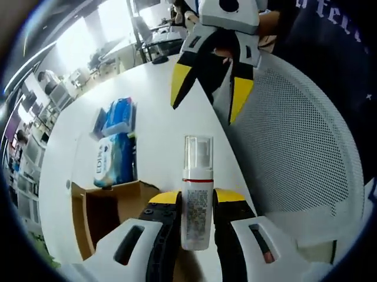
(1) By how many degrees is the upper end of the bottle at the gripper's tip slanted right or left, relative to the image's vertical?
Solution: 3 degrees right
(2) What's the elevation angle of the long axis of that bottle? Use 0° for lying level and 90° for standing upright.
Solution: 15 degrees
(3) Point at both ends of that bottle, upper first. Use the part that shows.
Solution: column 199, row 136 and column 194, row 250
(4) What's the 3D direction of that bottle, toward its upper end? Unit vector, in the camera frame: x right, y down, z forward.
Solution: x=0.05, y=-0.97, z=0.25
